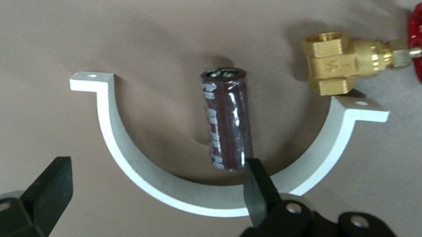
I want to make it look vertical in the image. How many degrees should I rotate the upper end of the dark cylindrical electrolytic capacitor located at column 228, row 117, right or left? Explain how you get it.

Ends: upper column 223, row 68; lower column 233, row 170
Result: Turn it 6 degrees right.

